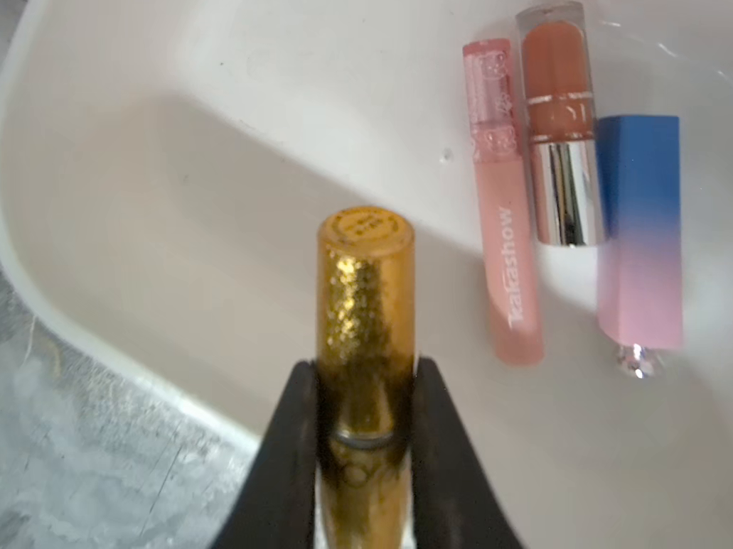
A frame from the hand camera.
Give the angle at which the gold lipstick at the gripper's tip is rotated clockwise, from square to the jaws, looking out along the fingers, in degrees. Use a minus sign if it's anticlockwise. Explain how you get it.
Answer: Ends: upper (363,207); lower (362,548)
Axis, lower to upper (right, down, forward): (0.00, -0.92, -0.40)
Fingers: (0.01, -0.69, 0.72)
Result: 0
